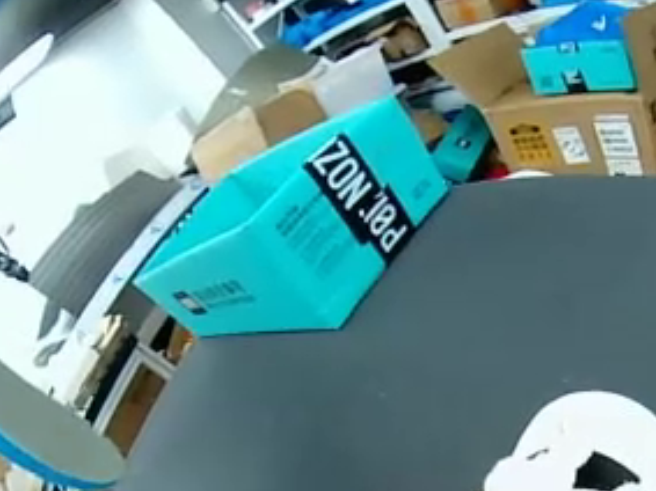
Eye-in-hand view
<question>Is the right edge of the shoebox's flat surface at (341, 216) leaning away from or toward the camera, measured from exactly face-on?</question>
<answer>away from the camera</answer>
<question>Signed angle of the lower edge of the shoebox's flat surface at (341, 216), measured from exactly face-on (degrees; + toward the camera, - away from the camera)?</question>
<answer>8</answer>
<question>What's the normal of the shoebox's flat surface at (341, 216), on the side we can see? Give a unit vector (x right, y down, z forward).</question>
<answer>x=0.62, y=-0.08, z=-0.78</answer>
